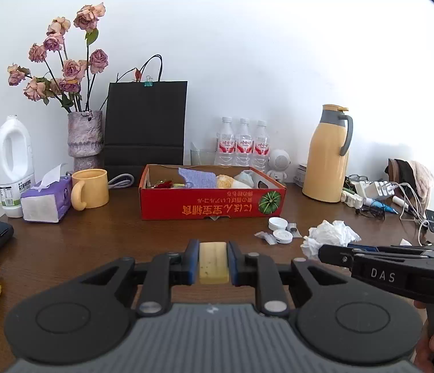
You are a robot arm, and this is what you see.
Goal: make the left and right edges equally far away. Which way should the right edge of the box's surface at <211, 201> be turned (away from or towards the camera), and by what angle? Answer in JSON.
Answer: {"turn": "towards", "degrees": 12}
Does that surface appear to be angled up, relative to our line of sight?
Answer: no
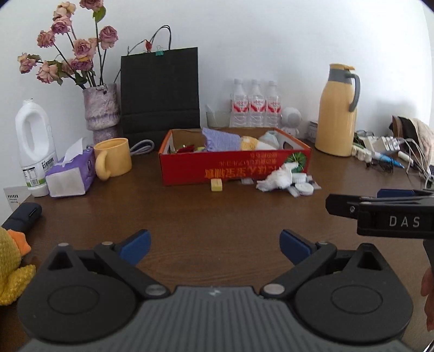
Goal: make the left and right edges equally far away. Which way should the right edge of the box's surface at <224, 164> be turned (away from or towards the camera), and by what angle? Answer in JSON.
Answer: {"turn": "towards", "degrees": 9}
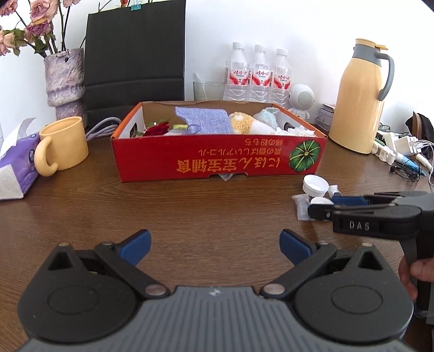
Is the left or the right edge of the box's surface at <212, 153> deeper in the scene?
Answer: right
